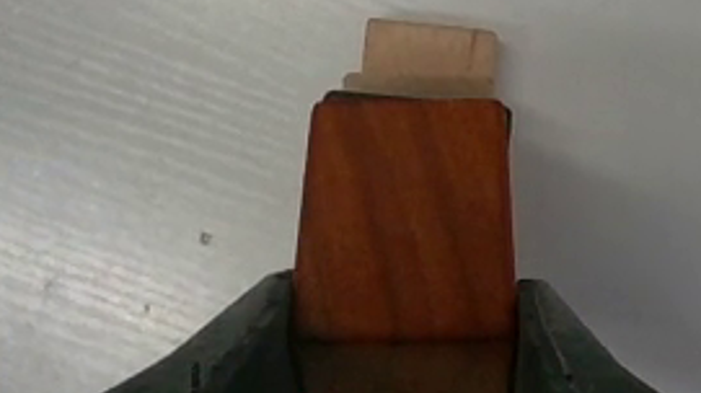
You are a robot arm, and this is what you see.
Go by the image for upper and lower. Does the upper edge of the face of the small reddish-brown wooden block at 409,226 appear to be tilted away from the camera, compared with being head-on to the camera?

Yes.

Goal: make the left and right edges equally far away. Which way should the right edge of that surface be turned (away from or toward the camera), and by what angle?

Turn it away from the camera by 1 deg.

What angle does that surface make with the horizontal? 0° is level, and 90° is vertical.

39 deg.

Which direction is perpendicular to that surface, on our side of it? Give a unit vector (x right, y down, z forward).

x=-0.06, y=-0.55, z=-0.83

